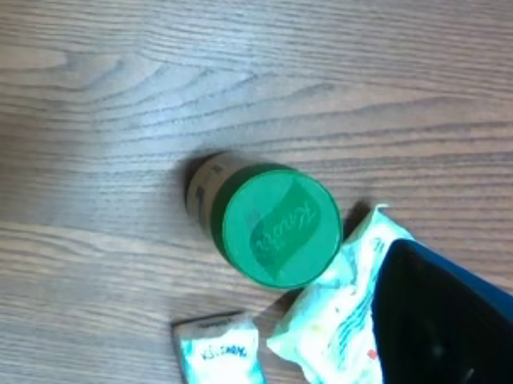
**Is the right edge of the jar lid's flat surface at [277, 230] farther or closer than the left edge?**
farther

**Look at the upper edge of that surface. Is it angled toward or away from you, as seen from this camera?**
toward me

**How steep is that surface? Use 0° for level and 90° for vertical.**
1 degree

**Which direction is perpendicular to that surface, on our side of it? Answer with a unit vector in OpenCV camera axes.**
(0.32, 0.18, -0.93)

